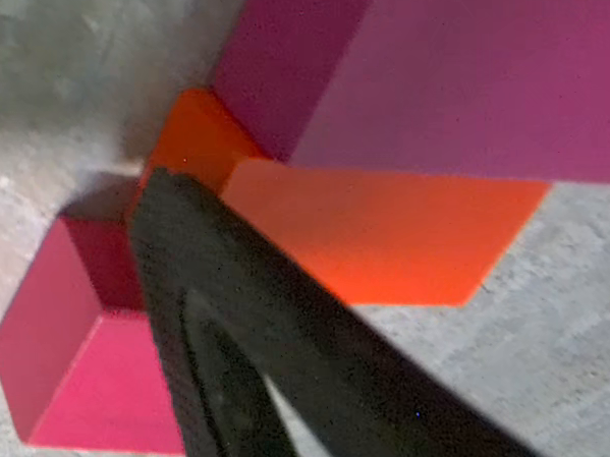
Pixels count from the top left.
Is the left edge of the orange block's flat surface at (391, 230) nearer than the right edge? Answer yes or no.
Yes.
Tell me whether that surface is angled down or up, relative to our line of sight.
Down.
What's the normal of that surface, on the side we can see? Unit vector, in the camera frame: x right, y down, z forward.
[0.56, 0.68, -0.48]
